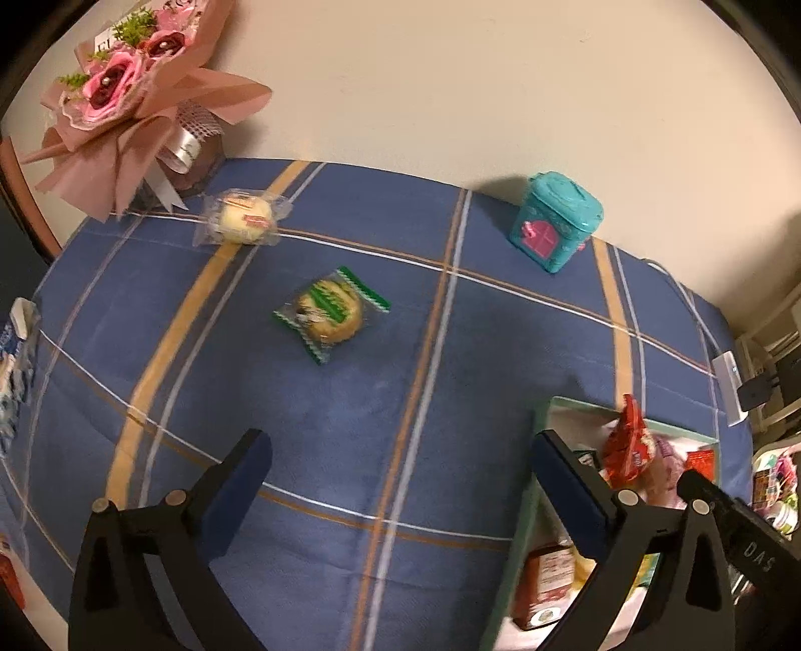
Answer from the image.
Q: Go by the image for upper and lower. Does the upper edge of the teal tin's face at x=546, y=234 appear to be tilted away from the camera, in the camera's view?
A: No
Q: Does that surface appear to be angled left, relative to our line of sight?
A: Yes
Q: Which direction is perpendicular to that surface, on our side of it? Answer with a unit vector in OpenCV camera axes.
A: [-0.69, 0.62, -0.36]
